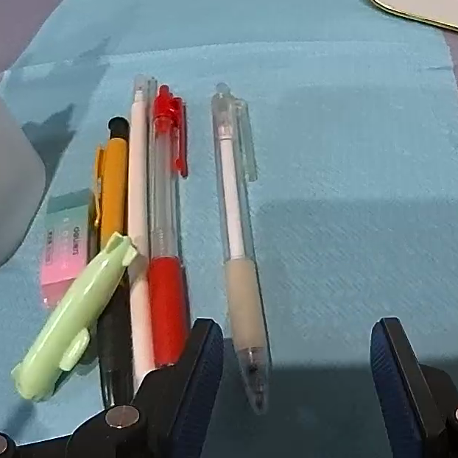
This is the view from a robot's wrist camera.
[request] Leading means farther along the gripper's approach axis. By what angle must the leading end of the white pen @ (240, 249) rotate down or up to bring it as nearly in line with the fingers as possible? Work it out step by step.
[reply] Ends: upper (229, 84); lower (257, 413)
Axis, lower to upper (right, down, forward): x=-0.06, y=-0.85, z=0.53
Fingers: x=0.15, y=-0.29, z=0.95
Result: turn it down by 42°
